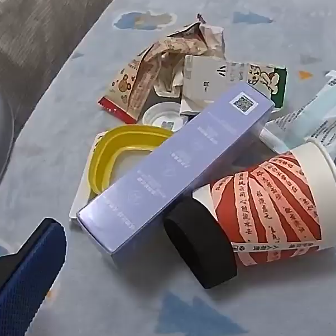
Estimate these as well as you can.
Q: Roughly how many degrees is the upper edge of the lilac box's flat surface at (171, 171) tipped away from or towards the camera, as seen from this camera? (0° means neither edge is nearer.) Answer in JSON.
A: {"direction": "away", "degrees": 28}
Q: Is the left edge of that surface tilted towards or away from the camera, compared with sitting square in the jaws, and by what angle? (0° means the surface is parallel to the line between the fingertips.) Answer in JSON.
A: {"direction": "towards", "degrees": 7}
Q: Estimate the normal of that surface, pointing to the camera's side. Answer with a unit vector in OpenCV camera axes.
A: [0.04, -0.47, -0.88]
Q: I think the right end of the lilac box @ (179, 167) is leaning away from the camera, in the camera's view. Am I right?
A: Yes.
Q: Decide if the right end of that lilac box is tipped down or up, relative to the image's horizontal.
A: Up.
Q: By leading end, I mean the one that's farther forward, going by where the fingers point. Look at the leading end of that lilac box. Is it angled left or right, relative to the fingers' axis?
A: Right.
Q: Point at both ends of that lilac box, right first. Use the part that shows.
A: (268, 97) and (90, 236)
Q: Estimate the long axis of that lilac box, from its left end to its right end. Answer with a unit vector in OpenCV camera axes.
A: [0.74, -0.57, 0.36]
